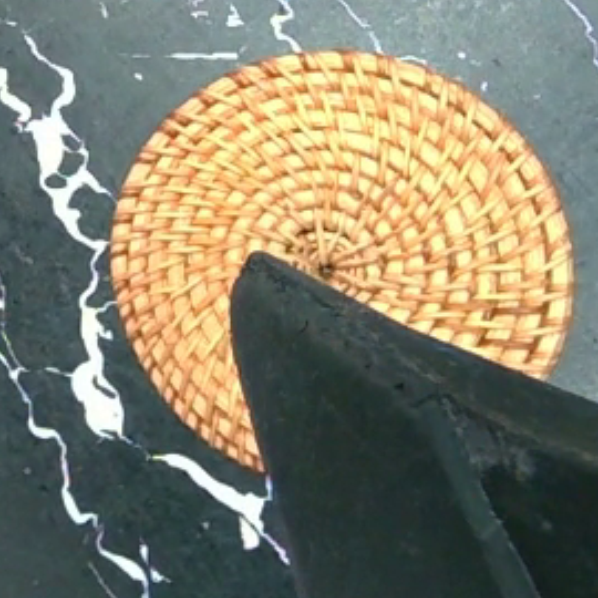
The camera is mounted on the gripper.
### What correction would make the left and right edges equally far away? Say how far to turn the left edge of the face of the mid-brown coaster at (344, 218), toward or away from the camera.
0 deg

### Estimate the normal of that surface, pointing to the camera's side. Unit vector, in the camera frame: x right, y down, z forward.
(-0.05, 0.00, -1.00)

